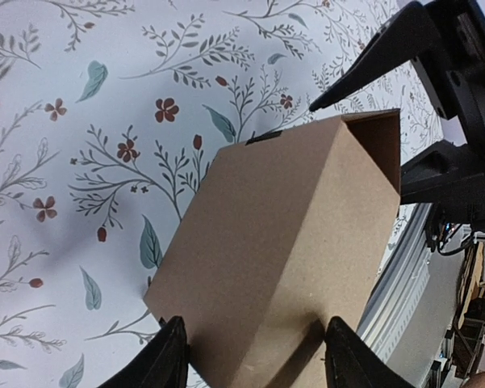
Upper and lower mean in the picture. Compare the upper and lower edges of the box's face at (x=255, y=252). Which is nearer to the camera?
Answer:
the lower edge
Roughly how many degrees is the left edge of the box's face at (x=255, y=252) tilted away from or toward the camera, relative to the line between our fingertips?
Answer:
45 deg away from the camera
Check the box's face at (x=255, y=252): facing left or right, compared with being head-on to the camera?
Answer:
left
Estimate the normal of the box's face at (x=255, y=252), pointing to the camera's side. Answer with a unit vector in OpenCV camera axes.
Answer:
(-0.73, -0.50, -0.47)
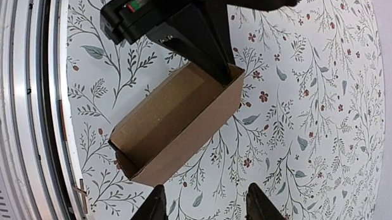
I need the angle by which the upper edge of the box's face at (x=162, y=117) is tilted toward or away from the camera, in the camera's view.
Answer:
1 deg away from the camera
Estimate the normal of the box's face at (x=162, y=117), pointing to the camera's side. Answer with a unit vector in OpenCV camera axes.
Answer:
(0.25, -0.05, -0.97)
